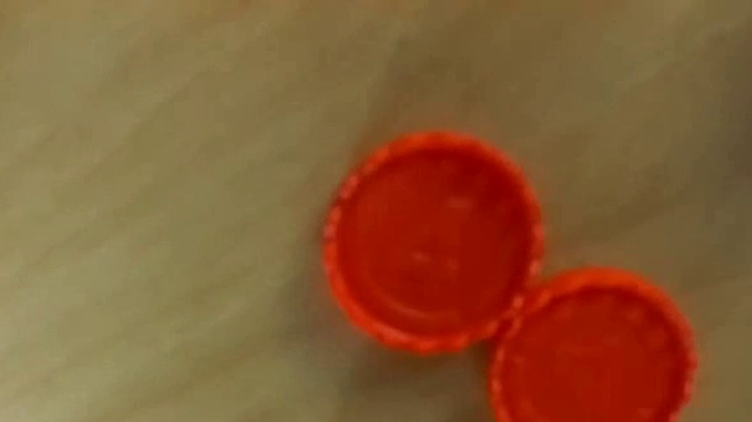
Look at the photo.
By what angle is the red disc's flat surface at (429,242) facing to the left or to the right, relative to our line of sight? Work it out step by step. Normal (right, down, forward): [0.00, 0.16, -0.99]
Result: right by 3°
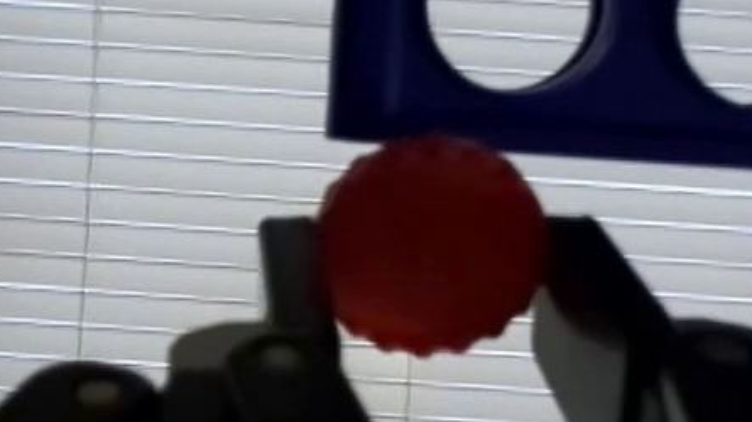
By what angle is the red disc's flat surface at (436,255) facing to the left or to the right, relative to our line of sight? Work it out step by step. Normal (right, down, forward): [0.10, 0.15, -0.98]
Result: right by 9°
